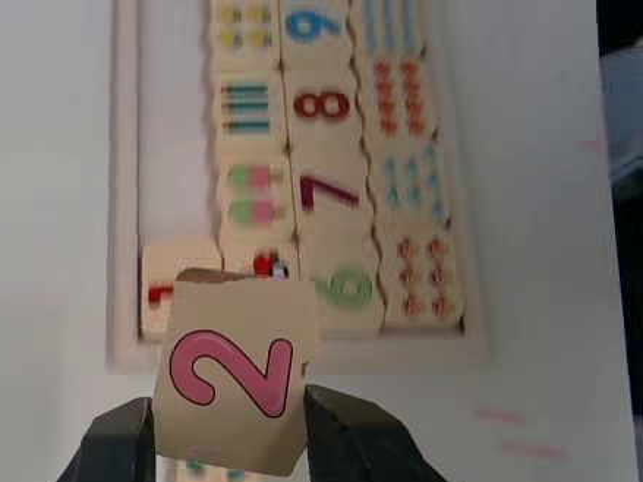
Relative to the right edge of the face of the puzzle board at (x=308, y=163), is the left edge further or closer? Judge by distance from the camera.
closer
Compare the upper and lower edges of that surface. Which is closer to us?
lower
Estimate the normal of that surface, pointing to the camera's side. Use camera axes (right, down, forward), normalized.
[0.21, -0.39, -0.89]
